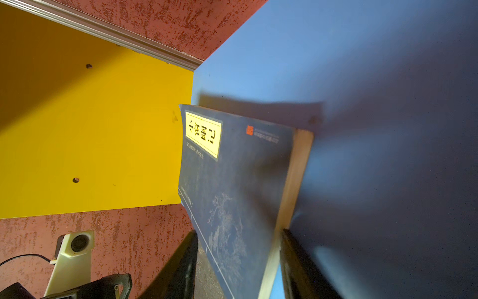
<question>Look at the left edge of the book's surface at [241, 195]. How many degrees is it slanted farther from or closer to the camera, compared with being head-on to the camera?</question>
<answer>farther from the camera by 55°</answer>
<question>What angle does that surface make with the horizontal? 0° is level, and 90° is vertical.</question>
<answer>1°</answer>
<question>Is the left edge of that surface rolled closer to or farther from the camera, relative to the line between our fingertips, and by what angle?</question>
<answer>farther from the camera by 57°</answer>
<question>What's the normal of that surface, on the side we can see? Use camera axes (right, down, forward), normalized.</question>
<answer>[-0.82, -0.05, -0.56]</answer>
